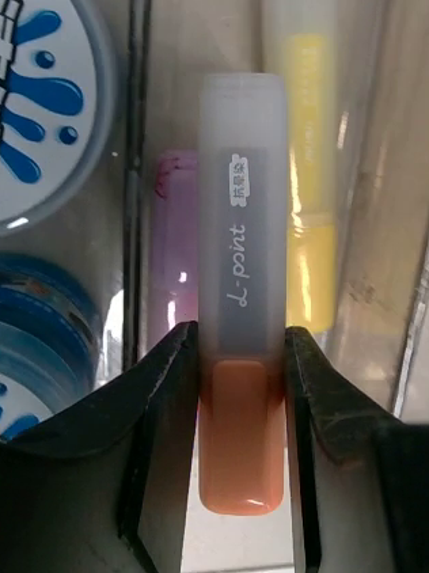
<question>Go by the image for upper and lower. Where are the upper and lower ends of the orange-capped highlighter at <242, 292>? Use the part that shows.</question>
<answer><244, 74> and <240, 515></answer>
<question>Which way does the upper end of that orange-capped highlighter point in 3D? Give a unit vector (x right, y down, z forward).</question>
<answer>[0.01, -1.00, -0.05]</answer>
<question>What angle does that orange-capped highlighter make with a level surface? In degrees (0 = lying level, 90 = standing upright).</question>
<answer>19 deg</answer>
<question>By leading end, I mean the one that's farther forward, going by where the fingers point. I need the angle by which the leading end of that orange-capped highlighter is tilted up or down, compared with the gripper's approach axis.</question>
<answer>up by 41 deg</answer>
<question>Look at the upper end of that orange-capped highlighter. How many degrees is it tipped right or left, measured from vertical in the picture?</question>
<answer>0 deg</answer>
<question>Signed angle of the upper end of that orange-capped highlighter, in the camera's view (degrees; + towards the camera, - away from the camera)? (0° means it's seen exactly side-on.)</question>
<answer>4</answer>
